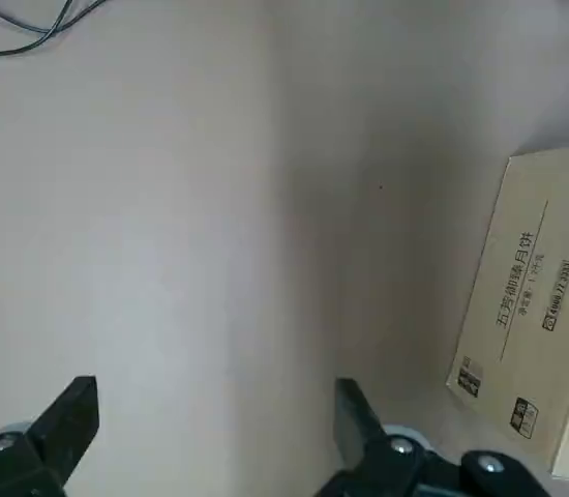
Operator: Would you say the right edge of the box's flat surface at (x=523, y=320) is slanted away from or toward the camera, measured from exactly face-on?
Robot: Toward
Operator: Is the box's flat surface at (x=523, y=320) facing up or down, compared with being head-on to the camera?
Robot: Up
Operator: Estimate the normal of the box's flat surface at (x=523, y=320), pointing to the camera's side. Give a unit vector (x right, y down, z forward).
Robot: [-0.98, -0.20, -0.06]
